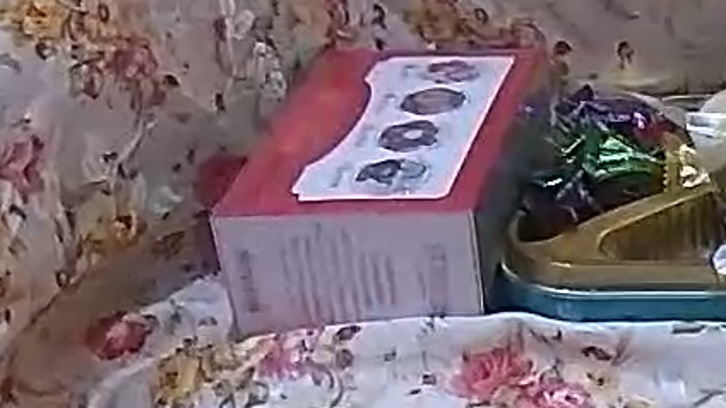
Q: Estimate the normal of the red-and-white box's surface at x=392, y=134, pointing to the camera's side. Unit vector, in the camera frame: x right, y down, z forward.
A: (-0.14, -0.86, -0.49)
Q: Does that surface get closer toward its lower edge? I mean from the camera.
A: yes
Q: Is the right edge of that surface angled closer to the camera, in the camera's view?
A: yes
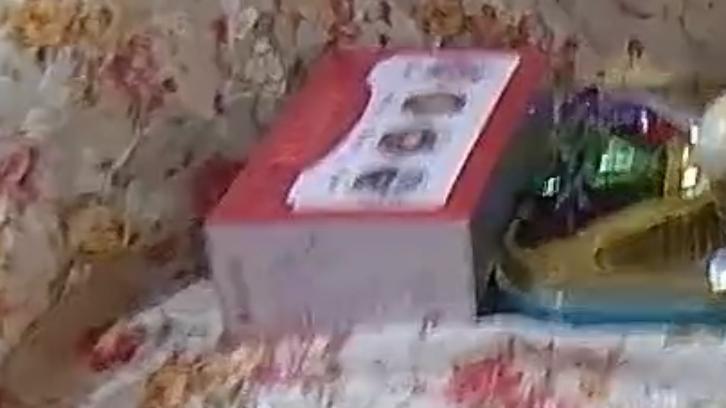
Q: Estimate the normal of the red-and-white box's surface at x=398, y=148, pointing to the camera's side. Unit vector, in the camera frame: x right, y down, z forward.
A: (-0.12, -0.85, -0.51)
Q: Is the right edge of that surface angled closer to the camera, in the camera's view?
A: yes
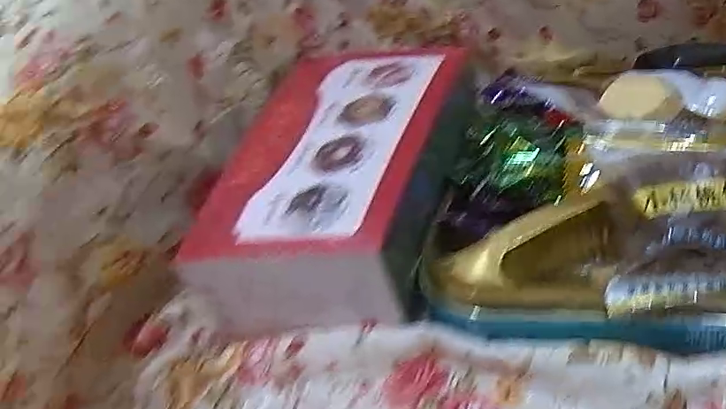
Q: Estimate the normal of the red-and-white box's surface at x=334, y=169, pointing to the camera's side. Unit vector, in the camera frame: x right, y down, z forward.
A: (-0.26, -0.72, -0.65)
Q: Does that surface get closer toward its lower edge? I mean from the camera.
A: yes
